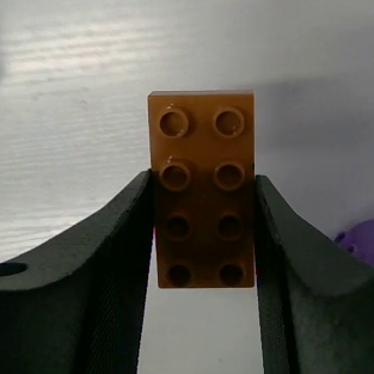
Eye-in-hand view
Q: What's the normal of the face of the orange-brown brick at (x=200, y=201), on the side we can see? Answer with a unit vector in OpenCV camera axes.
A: [-0.15, 0.29, -0.95]
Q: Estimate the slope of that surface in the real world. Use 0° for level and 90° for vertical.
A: 2°
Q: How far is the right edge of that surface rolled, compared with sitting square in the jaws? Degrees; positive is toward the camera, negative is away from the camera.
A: 4
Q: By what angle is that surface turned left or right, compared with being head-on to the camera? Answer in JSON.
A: {"direction": "left", "degrees": 8}
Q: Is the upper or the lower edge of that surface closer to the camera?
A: upper
